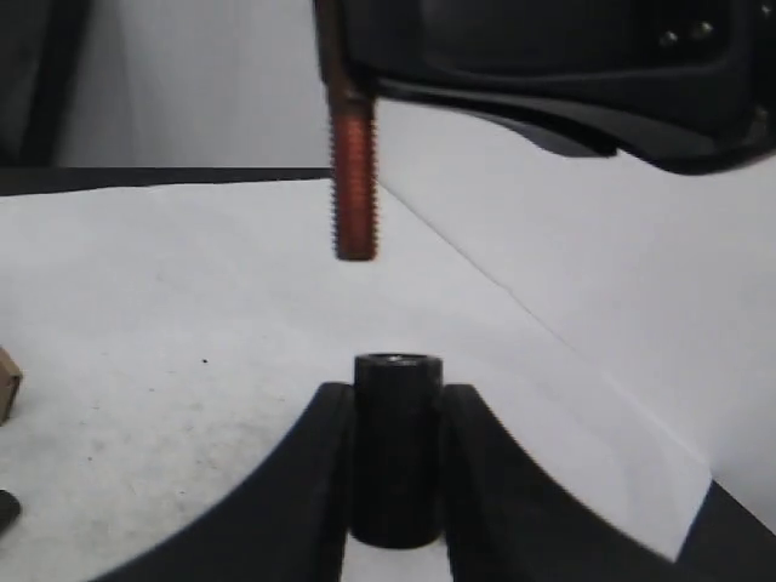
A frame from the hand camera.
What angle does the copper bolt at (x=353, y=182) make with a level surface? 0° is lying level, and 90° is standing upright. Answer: 52 degrees
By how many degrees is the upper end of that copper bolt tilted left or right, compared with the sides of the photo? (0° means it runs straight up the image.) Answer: Left by 3 degrees
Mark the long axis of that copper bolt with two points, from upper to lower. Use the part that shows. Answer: (x=348, y=100) and (x=357, y=261)
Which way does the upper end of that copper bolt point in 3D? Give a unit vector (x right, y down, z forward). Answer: (-0.04, -0.99, -0.16)
